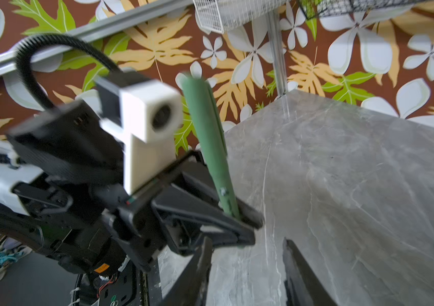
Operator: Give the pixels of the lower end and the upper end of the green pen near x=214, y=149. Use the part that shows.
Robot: x=234, y=221 and x=193, y=74
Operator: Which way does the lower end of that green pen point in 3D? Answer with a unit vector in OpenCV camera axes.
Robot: x=0.24, y=0.85, z=0.46
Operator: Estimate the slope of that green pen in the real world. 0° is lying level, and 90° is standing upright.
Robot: 78 deg.
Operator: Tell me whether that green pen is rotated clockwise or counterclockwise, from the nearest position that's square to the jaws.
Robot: Counterclockwise.
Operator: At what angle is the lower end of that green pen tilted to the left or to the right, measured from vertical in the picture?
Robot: 15 deg to the right.
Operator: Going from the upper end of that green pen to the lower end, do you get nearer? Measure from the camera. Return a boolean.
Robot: False
